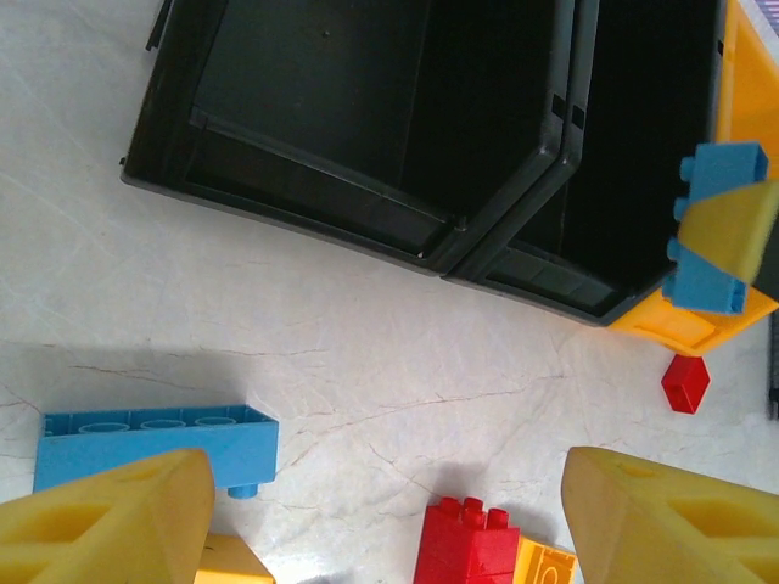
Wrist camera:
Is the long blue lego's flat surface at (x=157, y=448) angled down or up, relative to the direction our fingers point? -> up
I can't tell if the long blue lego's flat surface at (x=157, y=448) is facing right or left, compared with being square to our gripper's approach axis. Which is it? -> right
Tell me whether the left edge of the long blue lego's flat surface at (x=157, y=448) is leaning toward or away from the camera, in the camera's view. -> toward
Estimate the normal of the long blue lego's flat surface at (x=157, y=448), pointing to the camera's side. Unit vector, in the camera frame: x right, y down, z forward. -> [0.58, -0.01, -0.82]
